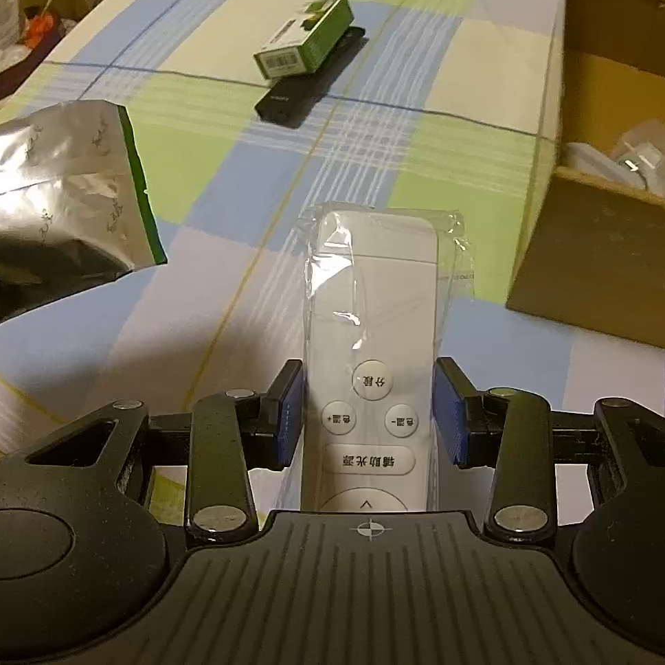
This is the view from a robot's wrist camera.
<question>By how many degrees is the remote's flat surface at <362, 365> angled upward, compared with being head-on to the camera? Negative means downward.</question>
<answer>2</answer>
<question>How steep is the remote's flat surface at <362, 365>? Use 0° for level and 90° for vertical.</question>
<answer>19 degrees</answer>
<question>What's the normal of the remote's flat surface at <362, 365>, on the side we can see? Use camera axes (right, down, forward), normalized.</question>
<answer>(-0.06, -0.10, -0.99)</answer>
